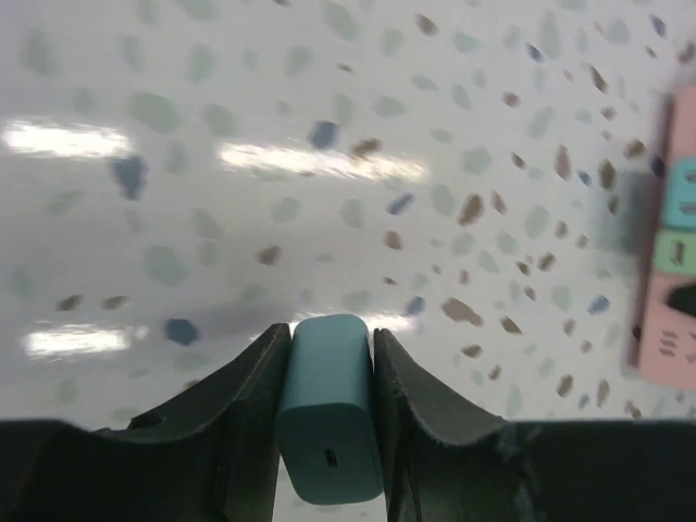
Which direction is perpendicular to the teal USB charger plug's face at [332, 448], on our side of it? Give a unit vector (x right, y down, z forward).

(-0.01, 0.38, -0.92)

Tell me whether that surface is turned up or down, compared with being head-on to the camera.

Down

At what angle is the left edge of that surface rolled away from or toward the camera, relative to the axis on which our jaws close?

Away by 1 degree

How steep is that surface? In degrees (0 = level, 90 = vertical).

26 degrees

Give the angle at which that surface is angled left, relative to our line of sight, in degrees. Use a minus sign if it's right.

3

